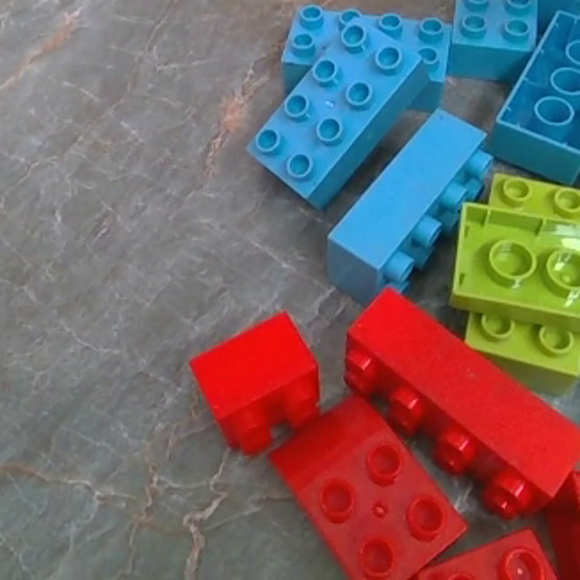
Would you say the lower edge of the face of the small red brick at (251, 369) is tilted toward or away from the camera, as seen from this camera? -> toward
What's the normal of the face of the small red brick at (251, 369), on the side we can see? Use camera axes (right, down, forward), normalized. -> (-0.07, -0.45, -0.89)
